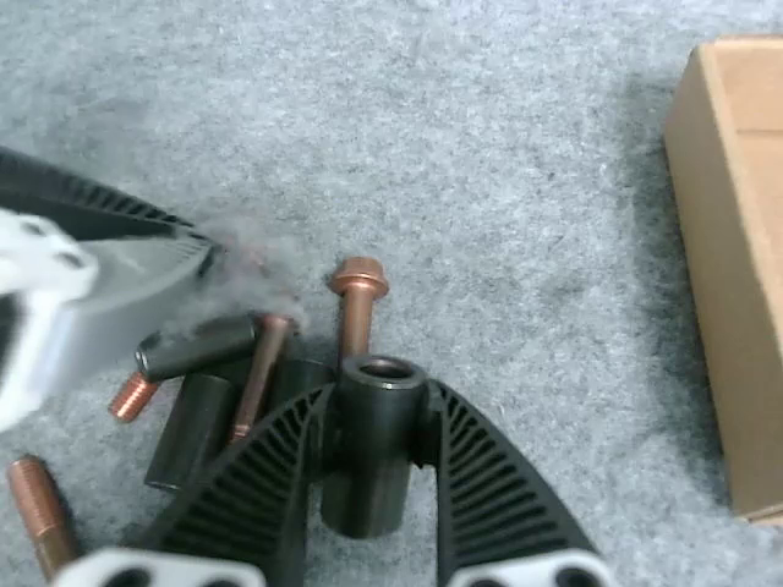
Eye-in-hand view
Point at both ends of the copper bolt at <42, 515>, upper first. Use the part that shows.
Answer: <20, 457> and <65, 573>
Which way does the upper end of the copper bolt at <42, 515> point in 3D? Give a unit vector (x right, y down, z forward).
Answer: [-0.60, -0.63, 0.48]
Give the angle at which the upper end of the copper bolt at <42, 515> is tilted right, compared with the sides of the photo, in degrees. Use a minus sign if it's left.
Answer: -21
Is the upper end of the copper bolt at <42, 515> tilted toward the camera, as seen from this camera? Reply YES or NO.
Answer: NO
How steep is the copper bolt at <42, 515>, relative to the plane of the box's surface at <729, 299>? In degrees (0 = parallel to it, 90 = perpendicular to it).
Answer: 43 degrees
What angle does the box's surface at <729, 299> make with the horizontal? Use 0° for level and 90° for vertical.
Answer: 88 degrees
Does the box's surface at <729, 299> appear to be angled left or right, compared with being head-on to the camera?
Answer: left
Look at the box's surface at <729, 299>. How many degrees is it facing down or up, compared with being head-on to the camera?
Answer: 5 degrees up
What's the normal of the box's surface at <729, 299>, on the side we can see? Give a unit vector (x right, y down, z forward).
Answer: [-0.99, -0.04, 0.13]
